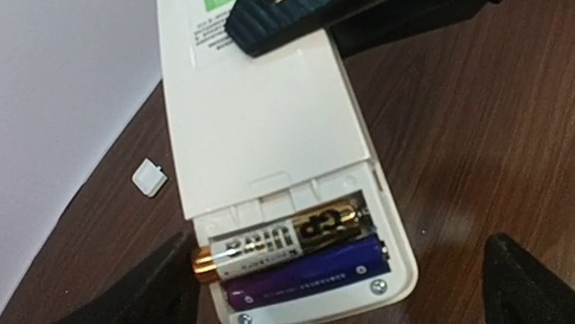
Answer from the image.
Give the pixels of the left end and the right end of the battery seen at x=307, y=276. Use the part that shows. x=227, y=299 and x=385, y=249
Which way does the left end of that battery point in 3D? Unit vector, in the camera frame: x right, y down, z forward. (-0.89, 0.37, 0.28)
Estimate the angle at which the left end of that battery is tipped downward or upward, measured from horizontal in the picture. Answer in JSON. {"direction": "down", "degrees": 18}
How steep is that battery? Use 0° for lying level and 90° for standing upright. 2 degrees
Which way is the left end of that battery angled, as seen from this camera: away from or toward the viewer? away
